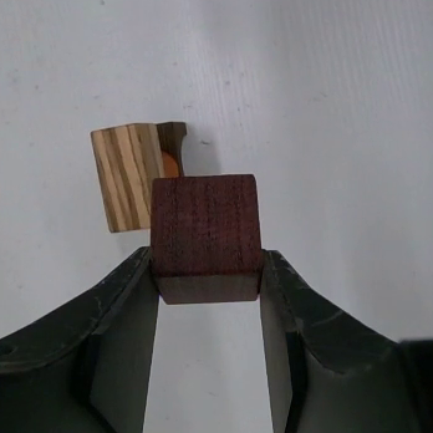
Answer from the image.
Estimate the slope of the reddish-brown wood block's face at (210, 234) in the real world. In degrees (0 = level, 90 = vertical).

33 degrees

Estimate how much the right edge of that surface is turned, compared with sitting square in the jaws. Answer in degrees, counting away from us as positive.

0

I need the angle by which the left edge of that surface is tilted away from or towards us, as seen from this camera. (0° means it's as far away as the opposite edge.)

2 degrees away from us

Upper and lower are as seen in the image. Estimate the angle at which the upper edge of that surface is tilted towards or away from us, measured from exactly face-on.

19 degrees away from us

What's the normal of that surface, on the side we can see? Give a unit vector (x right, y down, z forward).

(-0.03, -0.35, -0.93)

